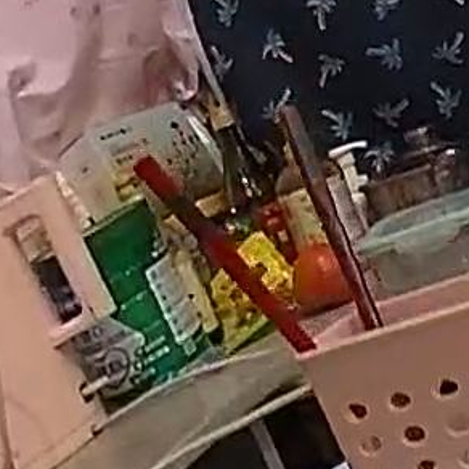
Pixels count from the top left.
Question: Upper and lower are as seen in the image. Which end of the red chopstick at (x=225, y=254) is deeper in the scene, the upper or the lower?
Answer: The lower end.

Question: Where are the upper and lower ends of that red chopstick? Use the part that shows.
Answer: (x=137, y=160) and (x=313, y=351)

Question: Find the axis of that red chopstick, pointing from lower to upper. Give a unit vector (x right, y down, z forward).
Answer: x=-0.65, y=-0.74, z=-0.17

